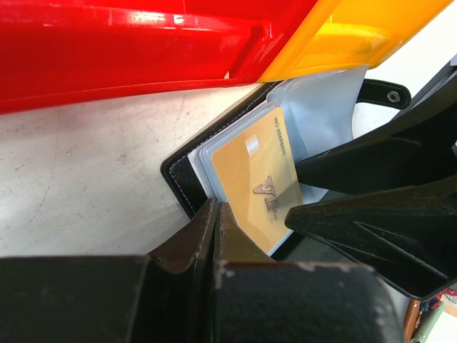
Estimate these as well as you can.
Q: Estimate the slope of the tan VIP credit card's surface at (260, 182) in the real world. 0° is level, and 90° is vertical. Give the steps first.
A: Normal (right, down, forward): (0.64, 0.19, -0.74)
Up: (0.66, 0.18, -0.73)
Result: 2 degrees
